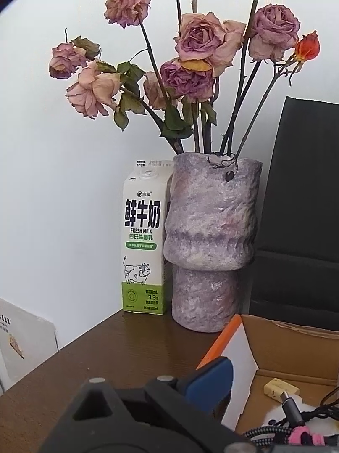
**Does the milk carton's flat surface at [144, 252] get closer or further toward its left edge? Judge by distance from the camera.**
Further

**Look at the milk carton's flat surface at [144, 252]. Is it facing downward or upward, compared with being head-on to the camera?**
Down

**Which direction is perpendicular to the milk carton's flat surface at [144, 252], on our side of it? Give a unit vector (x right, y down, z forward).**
x=-0.26, y=0.11, z=-0.96

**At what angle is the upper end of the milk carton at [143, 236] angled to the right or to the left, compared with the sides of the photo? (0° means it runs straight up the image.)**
3 degrees right

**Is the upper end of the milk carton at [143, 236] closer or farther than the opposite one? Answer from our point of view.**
Closer

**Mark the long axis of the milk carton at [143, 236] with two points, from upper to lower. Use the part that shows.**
[151, 158] and [143, 315]

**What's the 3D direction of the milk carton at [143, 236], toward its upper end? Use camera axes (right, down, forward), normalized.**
x=0.06, y=-0.99, z=-0.12

